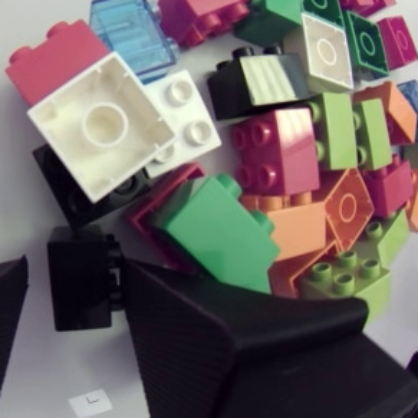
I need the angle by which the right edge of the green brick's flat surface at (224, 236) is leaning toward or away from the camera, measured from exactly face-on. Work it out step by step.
Normal (right, down, forward): [0.37, 0.02, -0.93]
Result: Away by 25°
